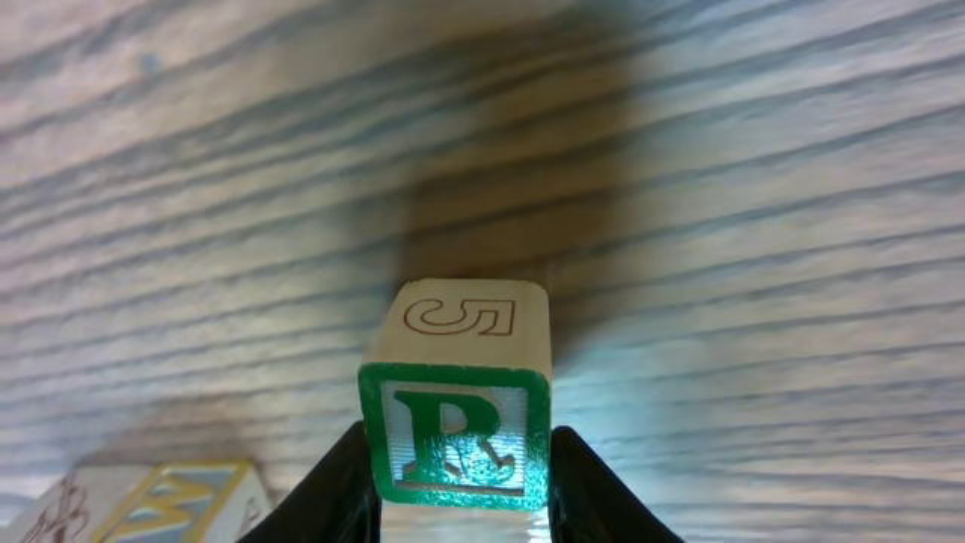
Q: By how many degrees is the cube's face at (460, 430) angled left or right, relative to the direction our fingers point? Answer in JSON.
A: {"direction": "left", "degrees": 5}
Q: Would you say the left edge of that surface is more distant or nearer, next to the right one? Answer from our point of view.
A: More distant
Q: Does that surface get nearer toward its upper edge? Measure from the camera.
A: Yes
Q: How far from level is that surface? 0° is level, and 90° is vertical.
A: 3 deg
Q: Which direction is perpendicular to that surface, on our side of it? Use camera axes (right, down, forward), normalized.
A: [-0.08, 0.37, -0.93]
